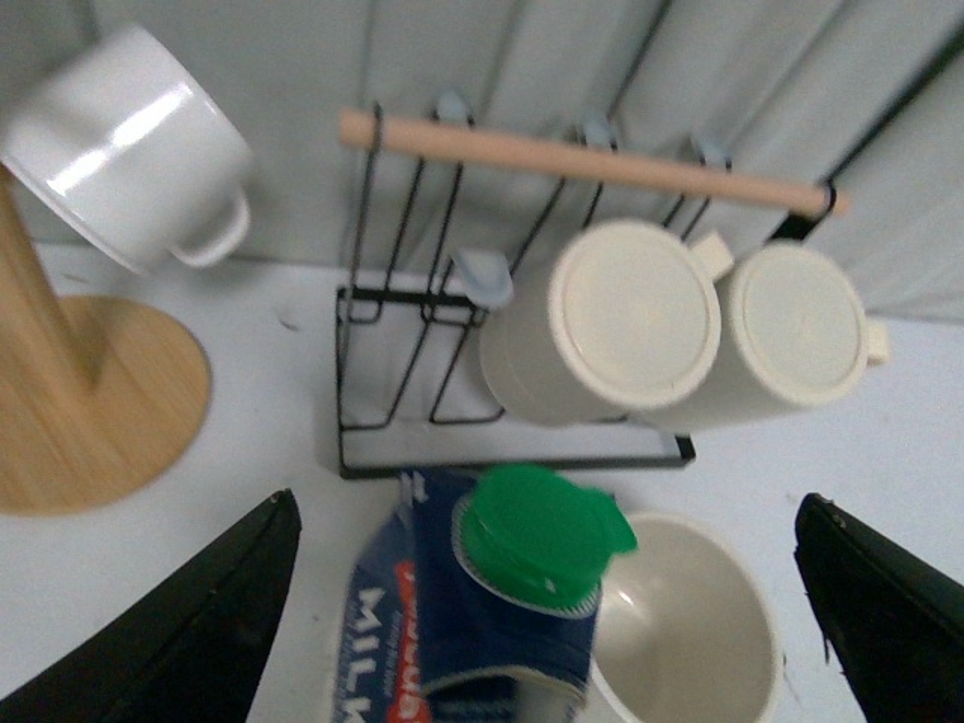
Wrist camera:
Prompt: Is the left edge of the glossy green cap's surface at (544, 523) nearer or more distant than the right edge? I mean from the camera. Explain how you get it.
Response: Normal (right, down, forward): [0.31, -0.76, -0.57]
Result: Nearer.

